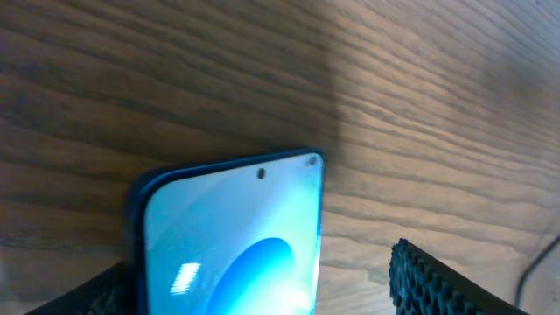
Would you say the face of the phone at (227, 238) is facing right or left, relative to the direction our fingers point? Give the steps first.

Normal (right, down, forward): (0.60, 0.15, -0.78)
Fingers: (0.01, -0.44, 0.90)
Result: right

